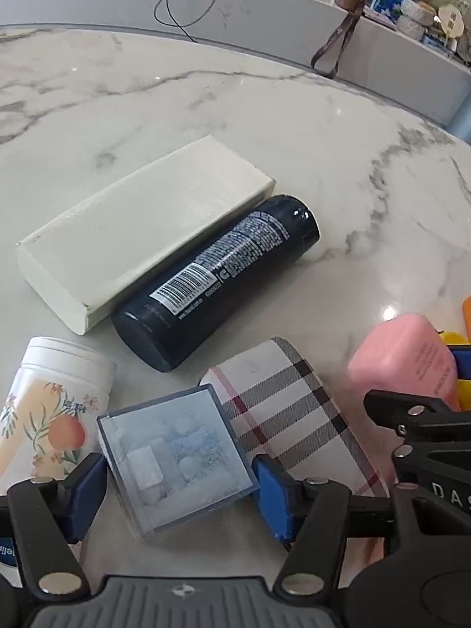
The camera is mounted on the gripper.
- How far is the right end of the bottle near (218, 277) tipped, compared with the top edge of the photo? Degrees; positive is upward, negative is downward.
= 40
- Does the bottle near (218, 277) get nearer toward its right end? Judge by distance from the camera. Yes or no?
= No
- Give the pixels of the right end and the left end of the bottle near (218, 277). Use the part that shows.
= (305, 206) and (132, 351)
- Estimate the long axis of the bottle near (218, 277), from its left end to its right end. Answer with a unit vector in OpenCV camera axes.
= [0.61, -0.57, 0.55]
